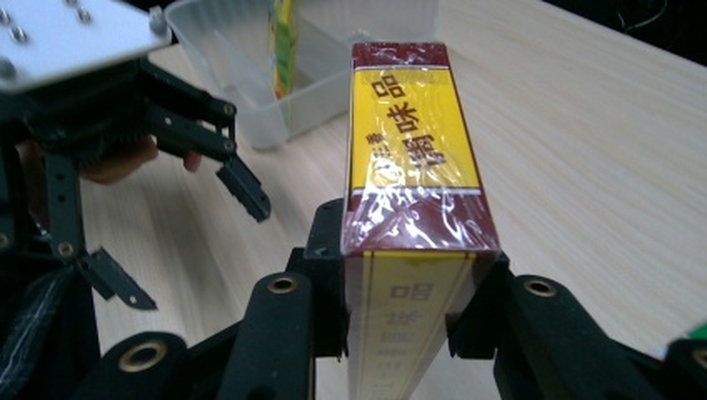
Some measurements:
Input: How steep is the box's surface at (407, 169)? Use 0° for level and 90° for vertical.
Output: 5°.
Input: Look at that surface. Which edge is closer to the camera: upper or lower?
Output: Lower.
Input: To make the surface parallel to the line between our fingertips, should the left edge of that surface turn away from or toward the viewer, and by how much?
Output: 0°.
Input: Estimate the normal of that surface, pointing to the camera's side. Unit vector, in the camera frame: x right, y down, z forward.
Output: (0.01, -0.60, -0.80)
